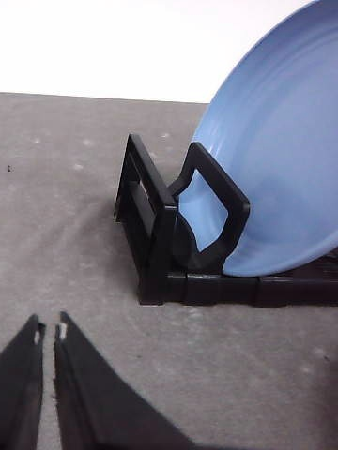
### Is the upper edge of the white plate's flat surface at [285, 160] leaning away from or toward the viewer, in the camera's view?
away

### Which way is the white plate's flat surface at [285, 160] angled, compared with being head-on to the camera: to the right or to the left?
left

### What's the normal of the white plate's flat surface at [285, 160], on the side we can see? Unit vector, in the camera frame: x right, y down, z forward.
x=-0.82, y=-0.31, z=-0.48

